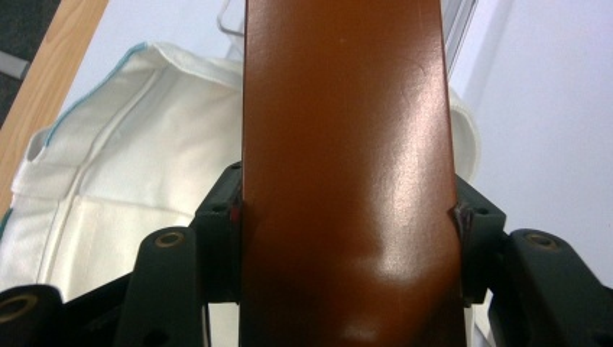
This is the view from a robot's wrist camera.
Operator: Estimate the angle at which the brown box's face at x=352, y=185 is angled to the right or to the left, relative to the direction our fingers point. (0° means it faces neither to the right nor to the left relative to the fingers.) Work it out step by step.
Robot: Normal (right, down, forward): (-0.05, -0.16, -0.99)
Fingers: (0.00, -0.30, 0.95)
Result: 3° left
